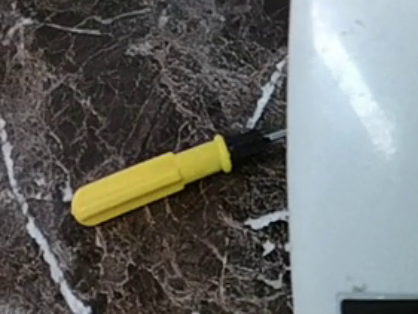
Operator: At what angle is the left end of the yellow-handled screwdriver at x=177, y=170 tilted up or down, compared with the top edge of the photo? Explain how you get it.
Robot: Ends: left x=72, y=213; right x=284, y=131
Result: 21° down
